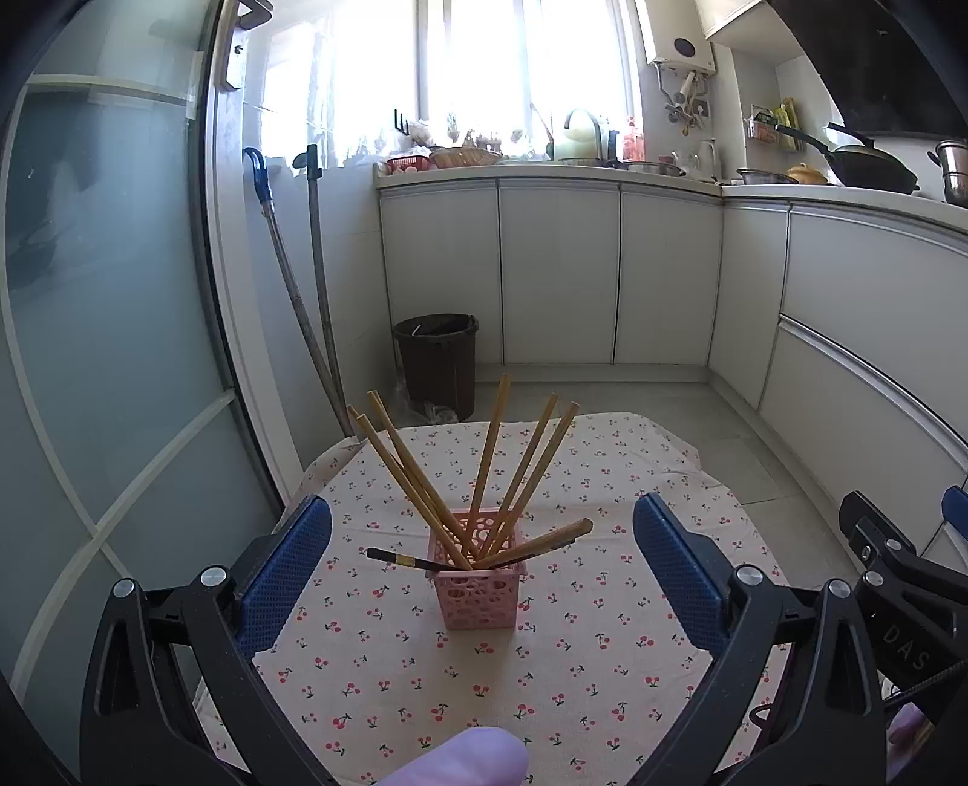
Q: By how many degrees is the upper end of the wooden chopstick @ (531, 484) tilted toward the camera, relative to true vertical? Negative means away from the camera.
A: -23
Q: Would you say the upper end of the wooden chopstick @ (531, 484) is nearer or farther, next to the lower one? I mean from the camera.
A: Nearer.
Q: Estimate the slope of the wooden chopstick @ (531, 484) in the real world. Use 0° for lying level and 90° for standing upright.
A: 55°.
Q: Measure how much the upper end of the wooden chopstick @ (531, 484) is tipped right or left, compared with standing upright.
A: 29° right.
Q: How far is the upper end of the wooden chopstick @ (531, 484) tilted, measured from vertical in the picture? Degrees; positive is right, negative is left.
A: 30
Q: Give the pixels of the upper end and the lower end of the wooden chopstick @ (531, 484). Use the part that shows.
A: (576, 403) and (483, 562)
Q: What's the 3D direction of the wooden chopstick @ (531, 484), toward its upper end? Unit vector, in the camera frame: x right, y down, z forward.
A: x=0.45, y=-0.88, z=-0.13
